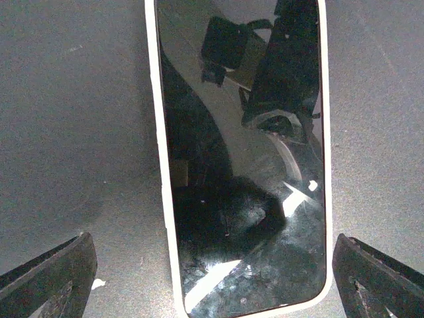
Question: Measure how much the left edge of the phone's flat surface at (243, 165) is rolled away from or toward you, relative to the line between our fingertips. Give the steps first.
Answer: Normal (right, down, forward): x=0.17, y=0.08, z=-0.98
Line between the fingertips: x=1.00, y=0.00, z=-0.02
Result: 11° toward me

